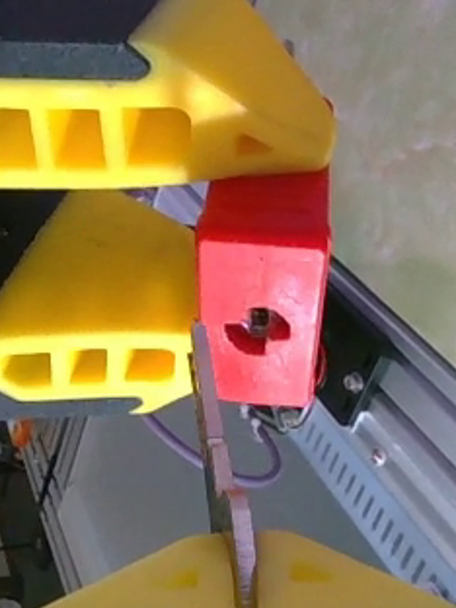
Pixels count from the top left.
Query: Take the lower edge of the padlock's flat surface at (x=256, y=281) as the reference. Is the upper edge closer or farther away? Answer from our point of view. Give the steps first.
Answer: Normal (right, down, forward): x=-0.16, y=0.64, z=-0.75
Result: Closer
